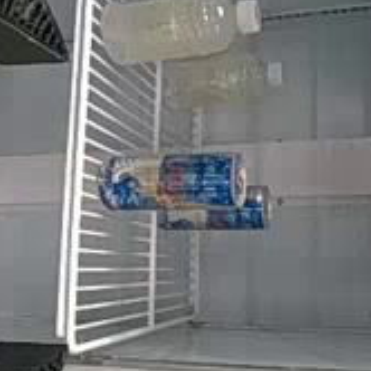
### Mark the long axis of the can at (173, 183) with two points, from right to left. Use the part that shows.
(243, 179) and (100, 187)

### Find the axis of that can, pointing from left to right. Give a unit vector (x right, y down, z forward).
x=0.96, y=-0.05, z=-0.27

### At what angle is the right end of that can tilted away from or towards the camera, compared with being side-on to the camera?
Towards by 18 degrees

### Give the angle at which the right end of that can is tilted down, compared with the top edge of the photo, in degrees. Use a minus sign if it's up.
-3

